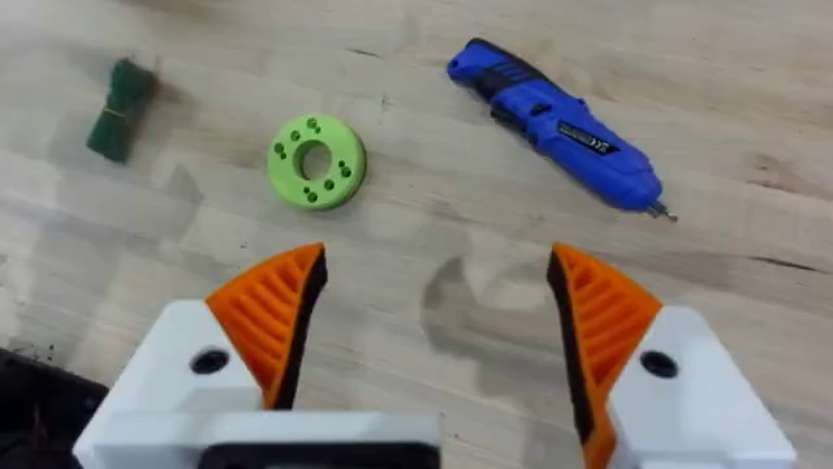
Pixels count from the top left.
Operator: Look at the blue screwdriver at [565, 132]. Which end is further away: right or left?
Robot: the left end
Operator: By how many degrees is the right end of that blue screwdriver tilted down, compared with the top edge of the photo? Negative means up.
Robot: 38
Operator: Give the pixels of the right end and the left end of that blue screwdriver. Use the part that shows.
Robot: [677, 219] and [458, 49]
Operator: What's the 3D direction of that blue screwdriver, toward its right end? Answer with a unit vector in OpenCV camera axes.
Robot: [0.71, 0.66, -0.23]
